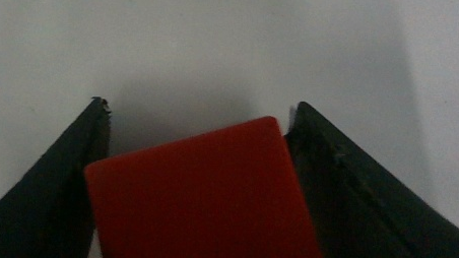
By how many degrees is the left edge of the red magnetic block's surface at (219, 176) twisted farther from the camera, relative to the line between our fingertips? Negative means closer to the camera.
4
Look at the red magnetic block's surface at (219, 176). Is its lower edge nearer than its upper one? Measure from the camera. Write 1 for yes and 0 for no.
1
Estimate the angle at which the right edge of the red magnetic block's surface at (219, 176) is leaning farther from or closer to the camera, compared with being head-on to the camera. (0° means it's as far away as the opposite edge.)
4° farther from the camera
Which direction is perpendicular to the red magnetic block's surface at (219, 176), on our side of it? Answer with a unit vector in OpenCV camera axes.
(0.09, -0.28, -0.95)
